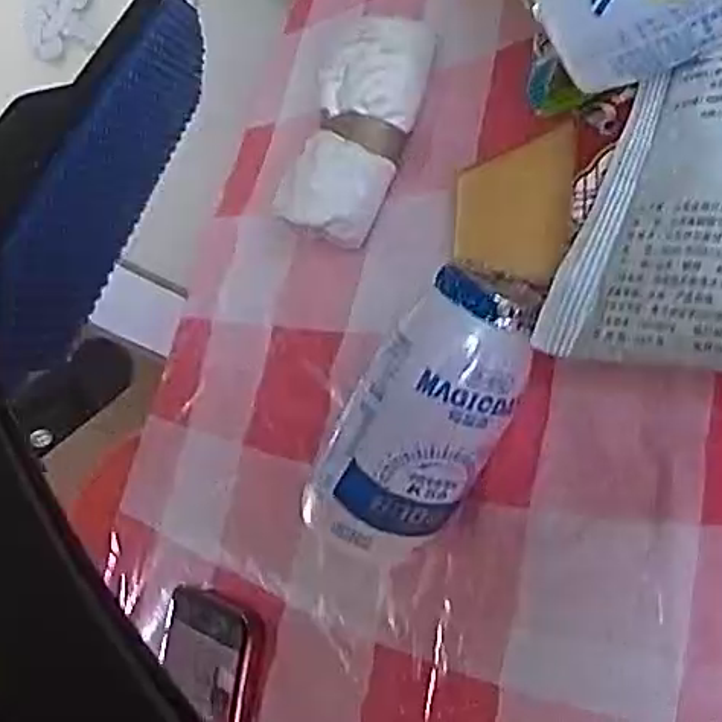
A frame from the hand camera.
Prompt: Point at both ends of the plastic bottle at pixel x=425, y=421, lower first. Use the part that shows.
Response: x=348, y=549 and x=499, y=288

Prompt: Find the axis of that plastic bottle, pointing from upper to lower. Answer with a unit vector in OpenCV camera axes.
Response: (-0.45, 0.84, 0.30)

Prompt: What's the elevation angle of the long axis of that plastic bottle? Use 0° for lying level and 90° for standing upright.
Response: 2°

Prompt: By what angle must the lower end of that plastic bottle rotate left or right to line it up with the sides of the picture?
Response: Turn it right by 30°

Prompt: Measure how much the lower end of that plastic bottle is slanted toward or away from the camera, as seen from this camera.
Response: Away by 20°

